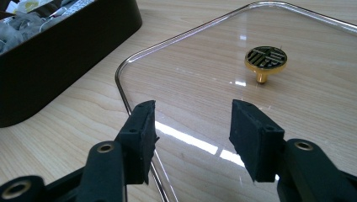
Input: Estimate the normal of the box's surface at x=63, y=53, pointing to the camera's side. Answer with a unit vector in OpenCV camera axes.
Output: x=0.84, y=0.33, z=-0.43
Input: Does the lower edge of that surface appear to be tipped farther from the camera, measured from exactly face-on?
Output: yep
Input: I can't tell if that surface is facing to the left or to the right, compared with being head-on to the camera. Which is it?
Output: right
